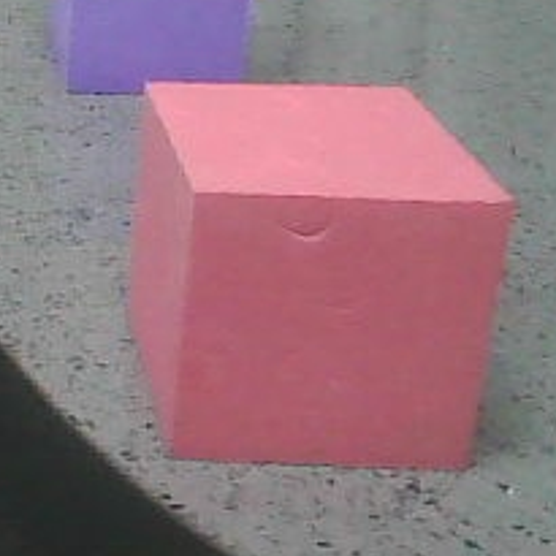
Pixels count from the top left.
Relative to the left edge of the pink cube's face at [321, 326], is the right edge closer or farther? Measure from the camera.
Farther.
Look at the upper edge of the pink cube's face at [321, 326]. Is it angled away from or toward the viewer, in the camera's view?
Toward.
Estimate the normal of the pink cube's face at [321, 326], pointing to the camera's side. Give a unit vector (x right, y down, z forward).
[0.20, 0.48, -0.85]
